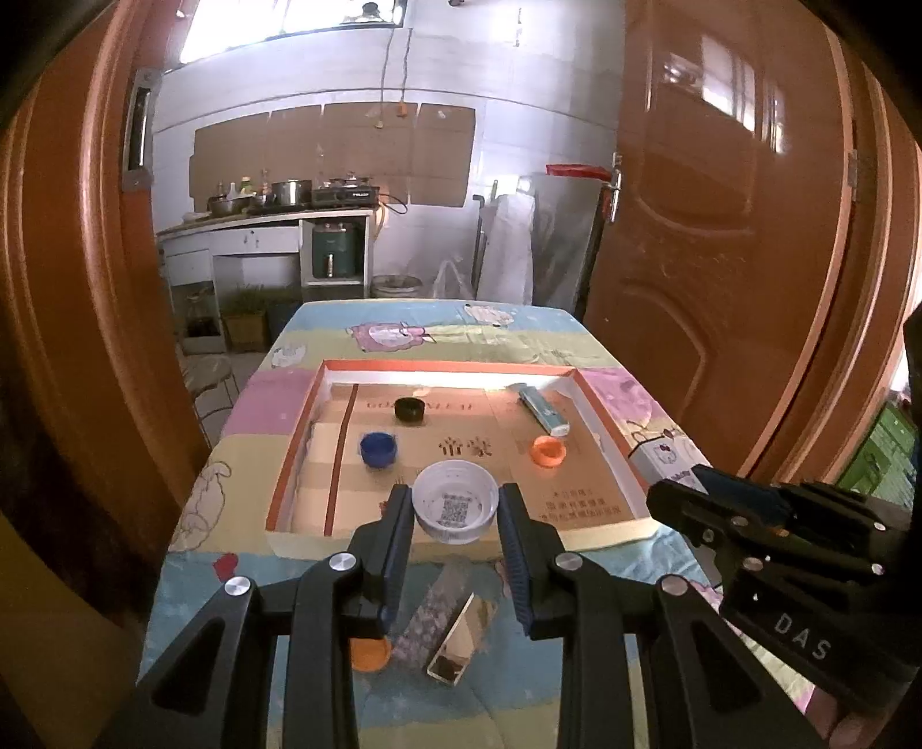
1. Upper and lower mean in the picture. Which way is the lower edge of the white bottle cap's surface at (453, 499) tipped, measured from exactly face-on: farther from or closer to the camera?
closer to the camera
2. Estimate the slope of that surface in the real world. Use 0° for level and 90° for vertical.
22 degrees
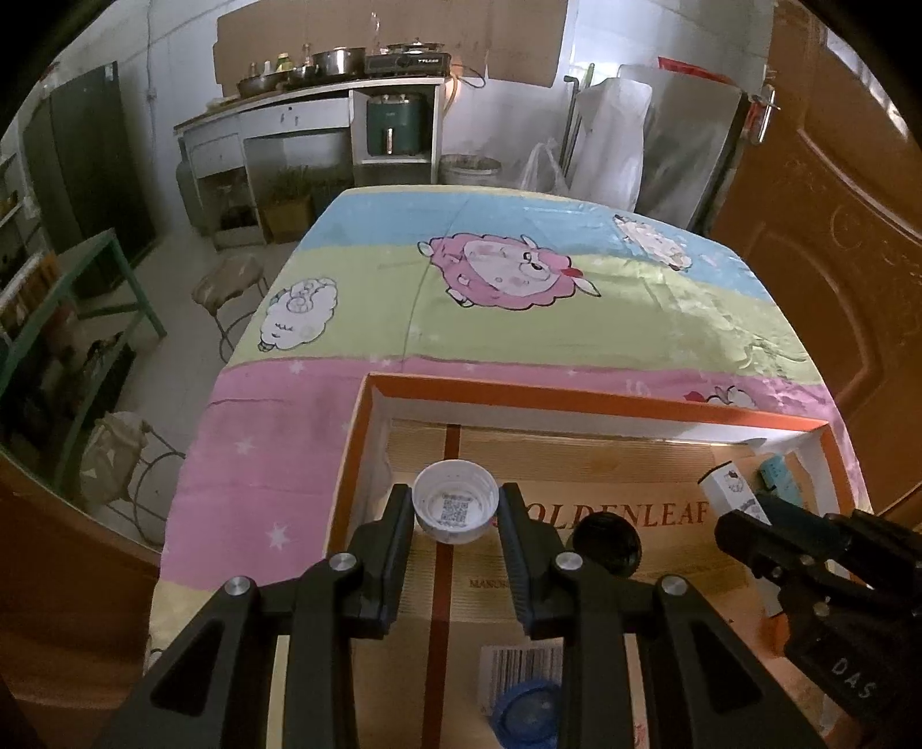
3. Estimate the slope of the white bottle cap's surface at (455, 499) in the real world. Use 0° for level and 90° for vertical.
15 degrees
